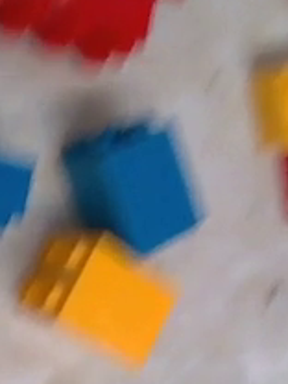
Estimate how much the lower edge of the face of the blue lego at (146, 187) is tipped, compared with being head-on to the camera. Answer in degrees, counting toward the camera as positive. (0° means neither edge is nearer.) 1
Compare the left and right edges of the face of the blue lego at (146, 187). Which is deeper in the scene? the right edge
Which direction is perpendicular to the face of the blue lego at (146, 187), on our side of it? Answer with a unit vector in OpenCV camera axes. [0.54, -0.01, -0.84]
